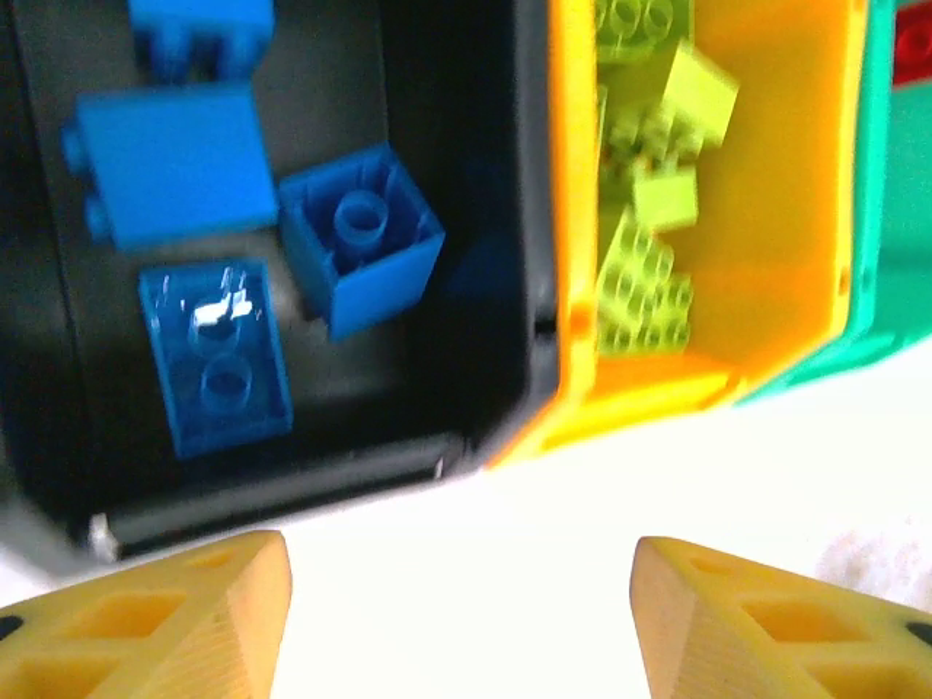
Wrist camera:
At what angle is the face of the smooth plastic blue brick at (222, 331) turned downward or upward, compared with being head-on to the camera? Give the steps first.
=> Normal (right, down, forward): [0.47, 0.15, -0.87]
Result: Downward by 7°.
